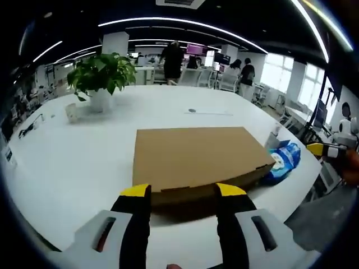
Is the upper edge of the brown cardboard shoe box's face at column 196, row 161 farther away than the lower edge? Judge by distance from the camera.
yes
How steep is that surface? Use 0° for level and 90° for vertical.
1 degree
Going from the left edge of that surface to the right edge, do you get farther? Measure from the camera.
yes
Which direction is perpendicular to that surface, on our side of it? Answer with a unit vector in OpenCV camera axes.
x=0.08, y=-0.81, z=-0.58
